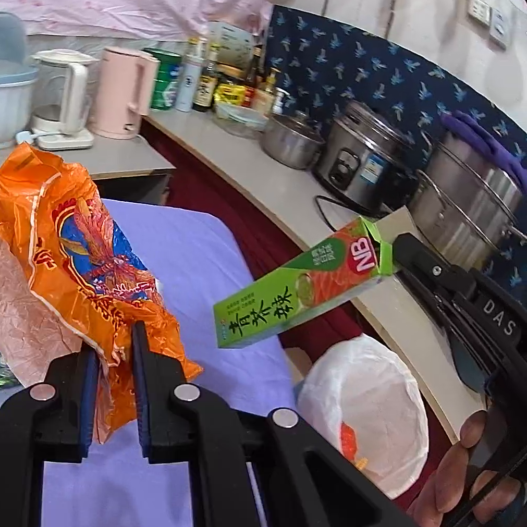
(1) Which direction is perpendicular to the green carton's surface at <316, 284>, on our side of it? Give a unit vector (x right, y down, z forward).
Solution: x=-0.70, y=-0.11, z=-0.71
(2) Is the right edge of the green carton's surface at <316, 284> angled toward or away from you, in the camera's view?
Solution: toward me
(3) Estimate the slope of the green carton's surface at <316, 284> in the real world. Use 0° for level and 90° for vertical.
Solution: 83°
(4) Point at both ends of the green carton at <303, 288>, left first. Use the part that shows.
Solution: <213, 334> and <388, 235>
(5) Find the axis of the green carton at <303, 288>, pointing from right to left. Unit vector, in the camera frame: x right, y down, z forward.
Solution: x=-0.68, y=0.45, z=0.59
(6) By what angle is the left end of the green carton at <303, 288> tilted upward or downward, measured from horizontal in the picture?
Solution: 30° downward
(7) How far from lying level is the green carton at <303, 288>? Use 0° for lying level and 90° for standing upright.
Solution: 71°
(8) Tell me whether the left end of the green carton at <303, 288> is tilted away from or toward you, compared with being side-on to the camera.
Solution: away from me
